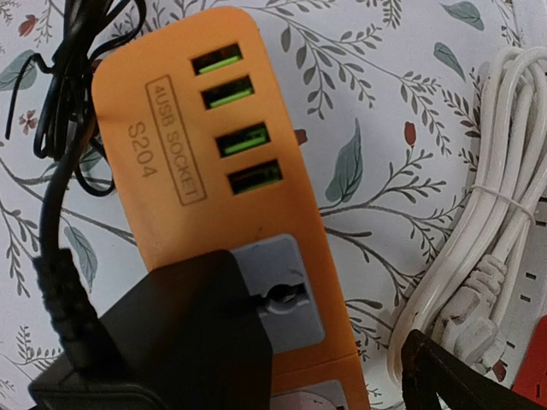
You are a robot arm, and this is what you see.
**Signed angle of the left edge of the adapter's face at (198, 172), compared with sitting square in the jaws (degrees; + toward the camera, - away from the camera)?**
2

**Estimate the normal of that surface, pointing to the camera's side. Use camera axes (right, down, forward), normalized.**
x=0.03, y=0.14, z=-0.99

